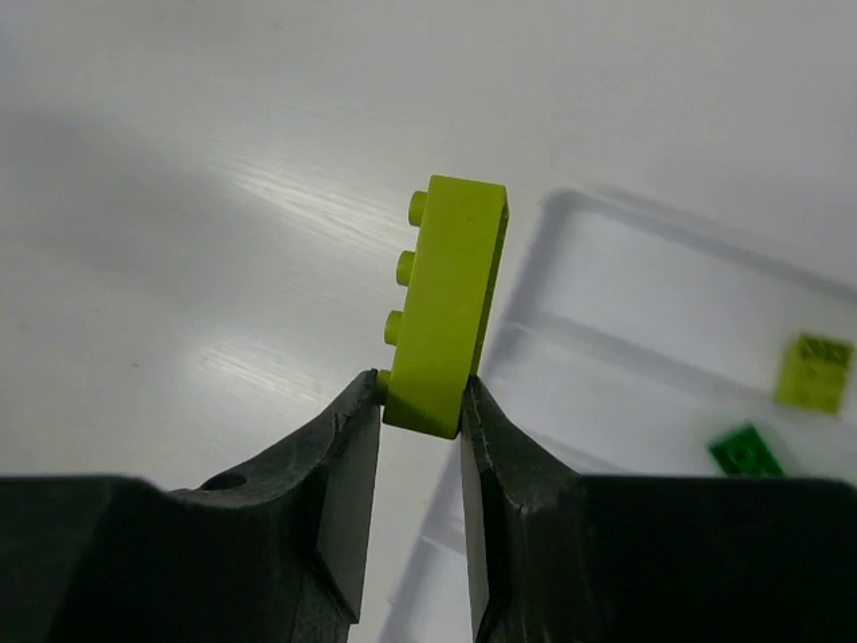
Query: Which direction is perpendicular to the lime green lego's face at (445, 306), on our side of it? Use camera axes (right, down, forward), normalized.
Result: [-0.09, 0.02, -1.00]
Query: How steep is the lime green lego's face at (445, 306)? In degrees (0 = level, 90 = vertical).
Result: 7 degrees
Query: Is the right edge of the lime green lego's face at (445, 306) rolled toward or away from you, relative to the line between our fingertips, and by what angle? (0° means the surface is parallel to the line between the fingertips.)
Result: Toward by 3 degrees
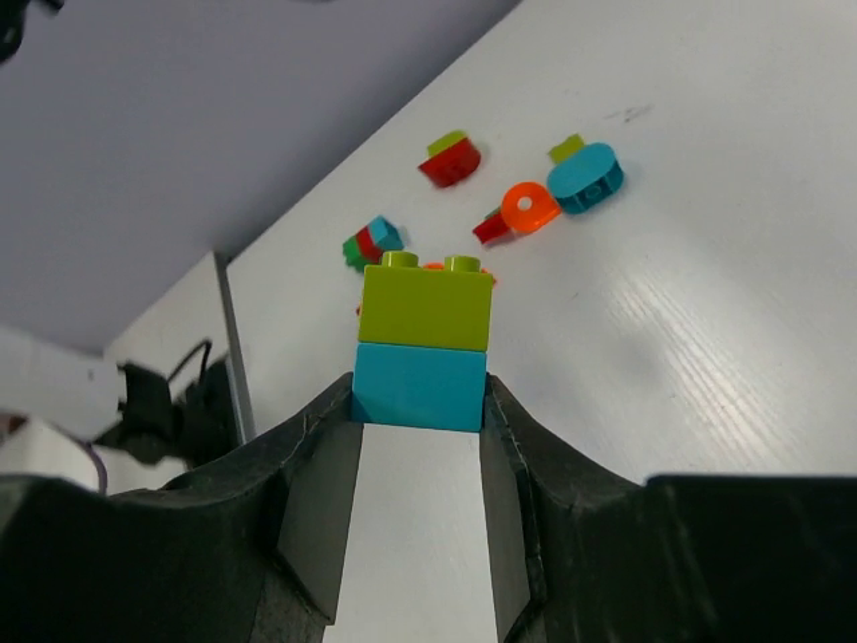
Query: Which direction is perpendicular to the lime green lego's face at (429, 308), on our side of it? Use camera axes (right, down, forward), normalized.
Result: [-0.06, -0.11, -0.99]
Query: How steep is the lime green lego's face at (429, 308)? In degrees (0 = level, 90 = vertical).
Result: 33 degrees
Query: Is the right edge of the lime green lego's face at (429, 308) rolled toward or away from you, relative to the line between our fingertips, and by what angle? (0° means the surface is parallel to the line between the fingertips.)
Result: Toward by 2 degrees
